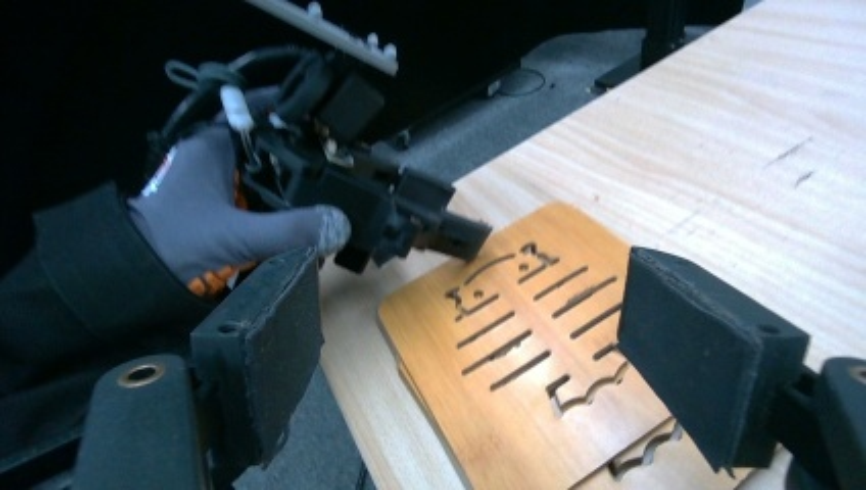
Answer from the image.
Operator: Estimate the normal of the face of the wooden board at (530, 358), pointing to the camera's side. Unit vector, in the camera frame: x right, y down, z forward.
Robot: (-0.29, -0.68, -0.68)
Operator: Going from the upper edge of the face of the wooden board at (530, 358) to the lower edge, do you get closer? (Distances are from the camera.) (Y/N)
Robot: Y
